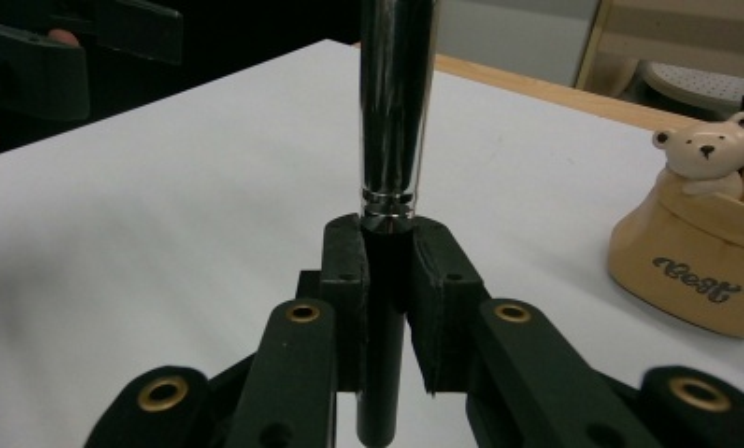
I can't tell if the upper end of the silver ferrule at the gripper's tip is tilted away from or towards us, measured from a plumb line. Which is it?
Away
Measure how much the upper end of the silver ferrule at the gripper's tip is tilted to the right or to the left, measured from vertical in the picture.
Right by 3 degrees
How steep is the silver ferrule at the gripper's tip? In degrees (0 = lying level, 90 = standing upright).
81 degrees
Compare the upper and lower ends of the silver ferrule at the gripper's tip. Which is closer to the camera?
Upper
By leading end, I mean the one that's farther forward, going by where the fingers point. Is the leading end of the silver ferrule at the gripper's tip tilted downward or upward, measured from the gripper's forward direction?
Down
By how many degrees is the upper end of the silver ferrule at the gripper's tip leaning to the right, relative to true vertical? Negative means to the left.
2
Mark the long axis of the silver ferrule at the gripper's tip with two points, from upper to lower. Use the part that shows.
(399, 0) and (389, 232)
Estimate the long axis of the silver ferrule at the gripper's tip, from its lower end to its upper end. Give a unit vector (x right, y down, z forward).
(0.02, -0.84, -0.54)
